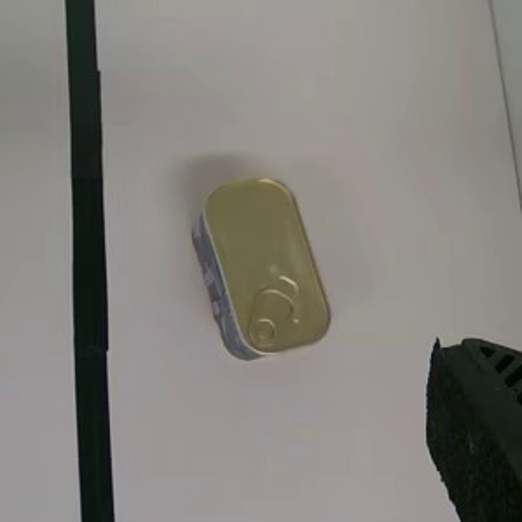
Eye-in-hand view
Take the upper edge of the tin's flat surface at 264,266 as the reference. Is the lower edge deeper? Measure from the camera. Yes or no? no
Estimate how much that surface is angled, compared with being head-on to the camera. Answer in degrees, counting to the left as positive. -16
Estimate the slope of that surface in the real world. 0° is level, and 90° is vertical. 3 degrees
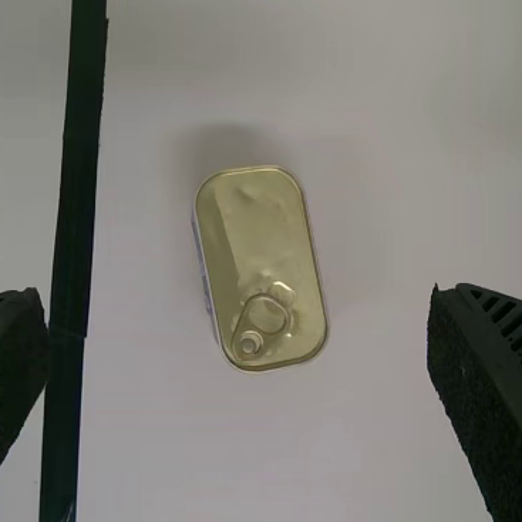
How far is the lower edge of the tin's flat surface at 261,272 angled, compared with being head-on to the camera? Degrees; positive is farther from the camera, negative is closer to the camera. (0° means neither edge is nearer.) -2
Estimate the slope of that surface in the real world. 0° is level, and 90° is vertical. 3 degrees
